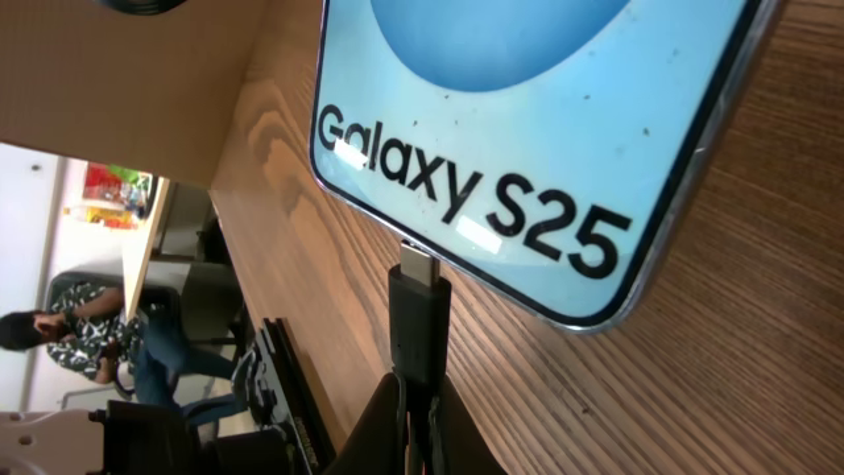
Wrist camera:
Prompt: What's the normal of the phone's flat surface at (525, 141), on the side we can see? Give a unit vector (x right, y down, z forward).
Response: (-0.62, 0.10, -0.78)

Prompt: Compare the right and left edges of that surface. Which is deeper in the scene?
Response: the left edge

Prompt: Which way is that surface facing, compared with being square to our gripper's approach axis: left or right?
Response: left

